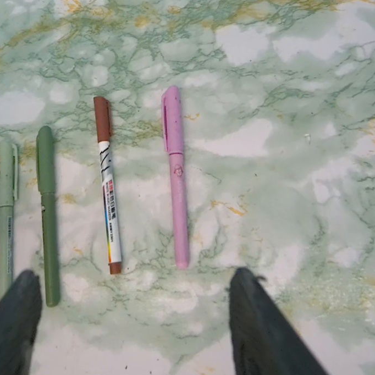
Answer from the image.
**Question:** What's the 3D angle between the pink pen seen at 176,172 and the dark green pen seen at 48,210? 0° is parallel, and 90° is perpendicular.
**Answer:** 8 degrees.

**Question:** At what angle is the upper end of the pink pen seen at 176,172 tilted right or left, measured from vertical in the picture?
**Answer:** Left by 4 degrees.

